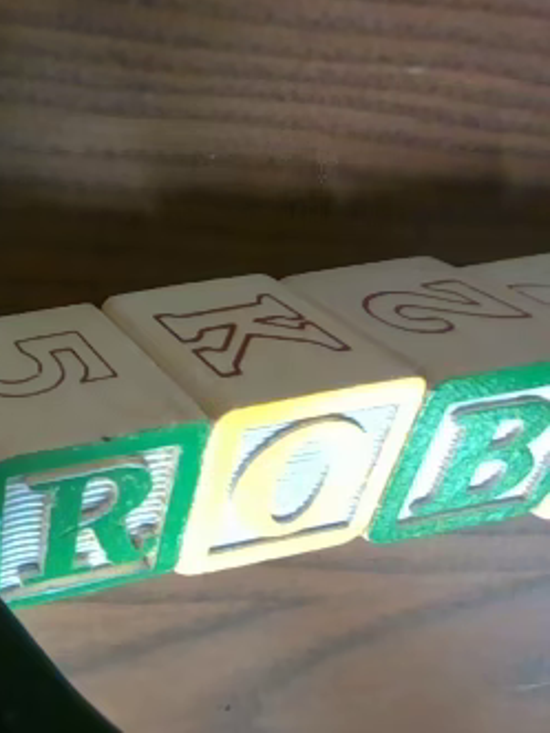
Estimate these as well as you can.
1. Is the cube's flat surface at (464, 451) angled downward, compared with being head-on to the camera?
yes
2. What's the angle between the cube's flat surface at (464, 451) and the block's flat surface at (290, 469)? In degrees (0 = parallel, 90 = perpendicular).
1 degree
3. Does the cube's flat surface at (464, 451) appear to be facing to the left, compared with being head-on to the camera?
no
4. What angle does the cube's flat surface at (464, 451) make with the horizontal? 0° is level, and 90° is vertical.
2 degrees
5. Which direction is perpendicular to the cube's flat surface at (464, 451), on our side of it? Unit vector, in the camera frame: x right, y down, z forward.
(0.57, 0.51, -0.65)
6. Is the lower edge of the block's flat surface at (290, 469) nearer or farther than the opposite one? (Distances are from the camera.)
farther
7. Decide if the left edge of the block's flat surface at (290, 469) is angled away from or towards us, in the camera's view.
towards
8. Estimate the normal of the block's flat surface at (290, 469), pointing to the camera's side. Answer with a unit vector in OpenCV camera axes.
(0.57, 0.49, -0.66)
